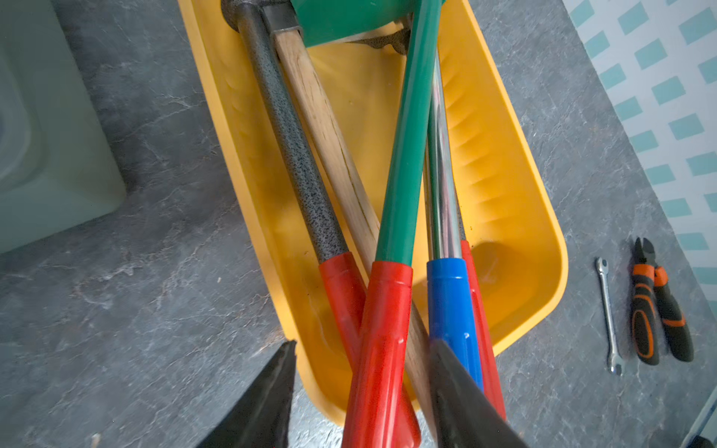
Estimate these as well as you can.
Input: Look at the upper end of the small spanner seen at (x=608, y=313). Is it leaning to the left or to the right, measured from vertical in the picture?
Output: left
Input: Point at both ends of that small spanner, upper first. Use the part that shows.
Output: (x=600, y=257) and (x=617, y=375)
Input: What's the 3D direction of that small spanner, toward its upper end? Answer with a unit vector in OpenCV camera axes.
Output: [0.02, -0.99, 0.17]
